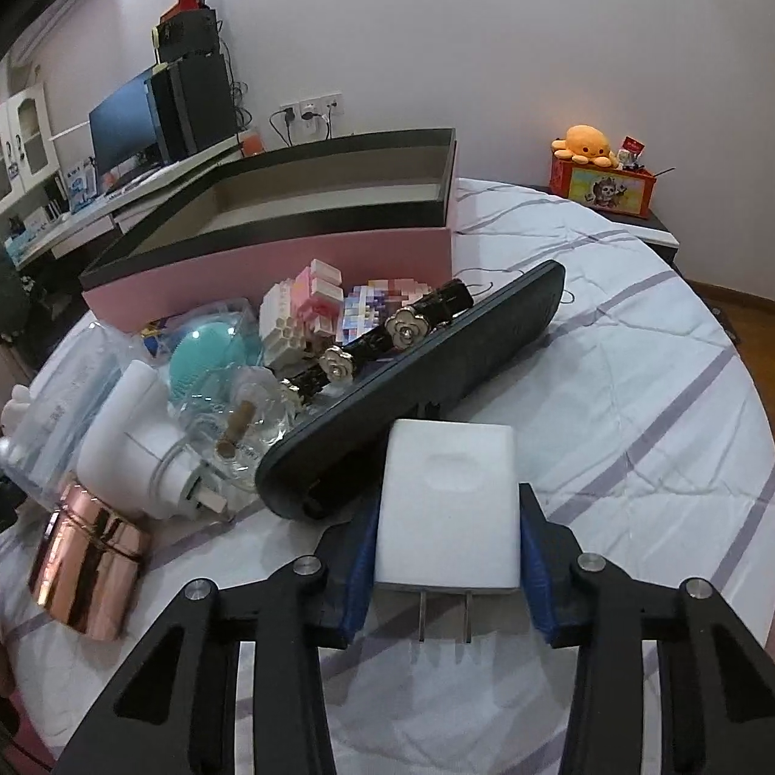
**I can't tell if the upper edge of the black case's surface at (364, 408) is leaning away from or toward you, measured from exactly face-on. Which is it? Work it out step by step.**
Normal (right, down, forward): [0.60, 0.35, -0.72]
Result: Toward me

